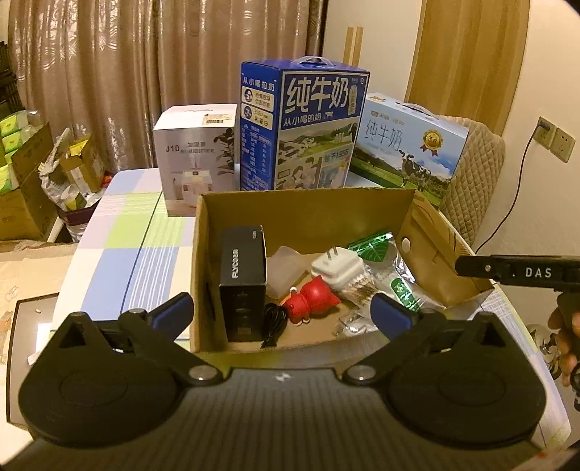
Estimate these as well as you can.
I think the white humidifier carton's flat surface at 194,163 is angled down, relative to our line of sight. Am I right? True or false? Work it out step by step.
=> Normal (right, down, forward): x=0.13, y=0.68, z=-0.73
Result: True.
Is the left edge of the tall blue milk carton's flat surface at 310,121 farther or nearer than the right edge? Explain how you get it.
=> Normal (right, down, forward): x=0.67, y=0.54, z=-0.51
Result: Nearer.
